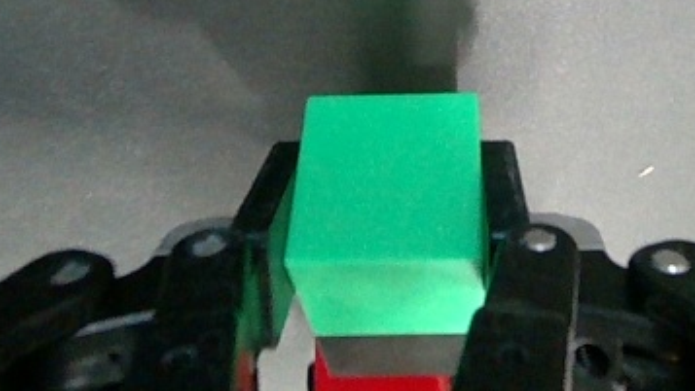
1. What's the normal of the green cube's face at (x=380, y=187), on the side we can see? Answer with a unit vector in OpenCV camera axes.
x=-0.10, y=-0.47, z=-0.88
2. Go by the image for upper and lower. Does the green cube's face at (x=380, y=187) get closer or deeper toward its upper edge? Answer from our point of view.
Deeper.
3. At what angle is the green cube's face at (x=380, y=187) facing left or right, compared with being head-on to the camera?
Left by 4°.
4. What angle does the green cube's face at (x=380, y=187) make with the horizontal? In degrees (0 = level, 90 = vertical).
88°.
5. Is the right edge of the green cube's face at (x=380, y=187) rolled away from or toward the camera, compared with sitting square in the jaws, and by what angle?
Away by 1°.
